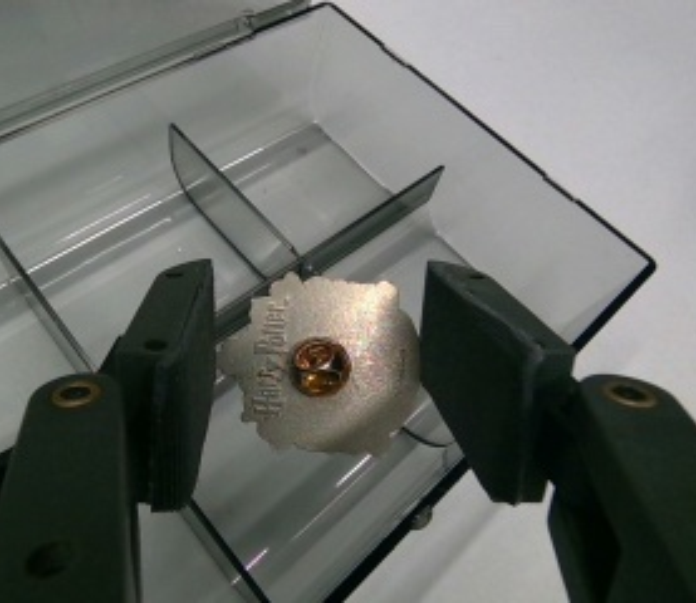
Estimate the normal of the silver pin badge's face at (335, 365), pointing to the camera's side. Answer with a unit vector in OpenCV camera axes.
(0.12, 0.00, -0.99)
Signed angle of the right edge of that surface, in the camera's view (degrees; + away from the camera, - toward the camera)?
6
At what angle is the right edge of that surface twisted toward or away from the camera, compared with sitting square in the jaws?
0°.
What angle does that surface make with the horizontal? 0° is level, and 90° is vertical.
31°.
